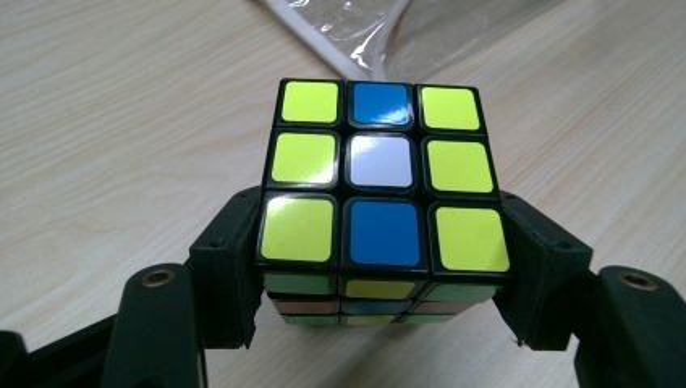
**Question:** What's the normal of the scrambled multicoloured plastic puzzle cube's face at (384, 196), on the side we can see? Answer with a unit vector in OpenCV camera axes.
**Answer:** [-0.01, -0.47, -0.88]

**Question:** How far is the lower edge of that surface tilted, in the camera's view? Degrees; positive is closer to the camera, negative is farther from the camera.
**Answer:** 28

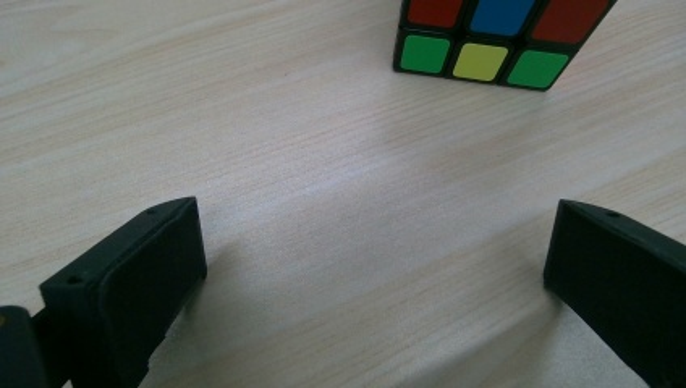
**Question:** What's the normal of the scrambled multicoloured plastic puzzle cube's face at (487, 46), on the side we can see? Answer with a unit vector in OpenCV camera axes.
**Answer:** [-0.17, 0.86, -0.48]

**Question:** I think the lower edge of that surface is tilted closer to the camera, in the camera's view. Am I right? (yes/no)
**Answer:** No

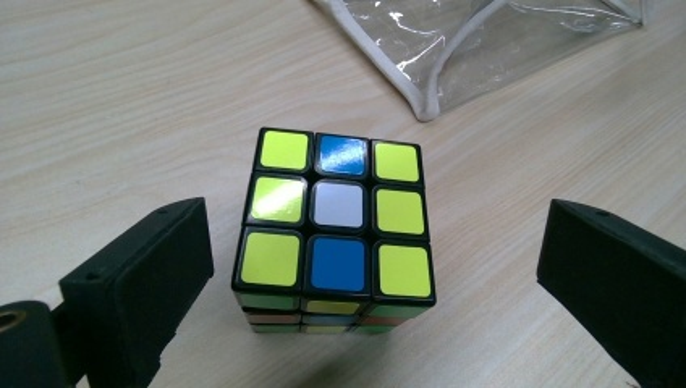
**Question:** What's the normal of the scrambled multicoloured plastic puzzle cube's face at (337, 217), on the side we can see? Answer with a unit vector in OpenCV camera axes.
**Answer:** [0.12, -0.49, -0.86]

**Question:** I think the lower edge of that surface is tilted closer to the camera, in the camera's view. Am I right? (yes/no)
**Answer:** Yes

